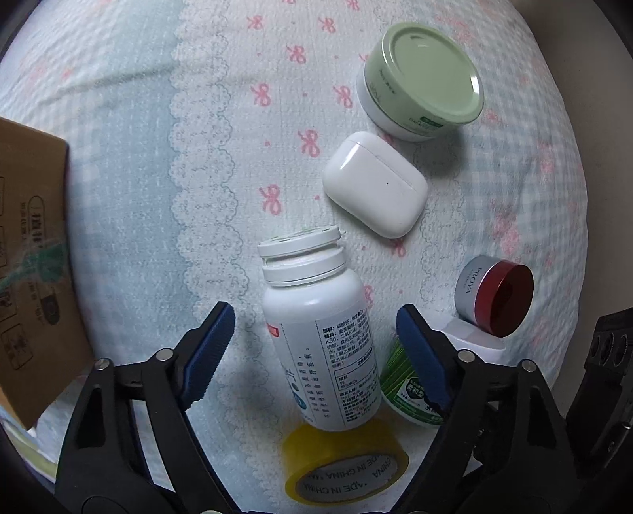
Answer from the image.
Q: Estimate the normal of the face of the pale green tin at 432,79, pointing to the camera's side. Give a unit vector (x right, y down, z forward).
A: x=0.14, y=0.17, z=-0.98
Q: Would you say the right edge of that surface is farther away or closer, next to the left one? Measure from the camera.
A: Farther away
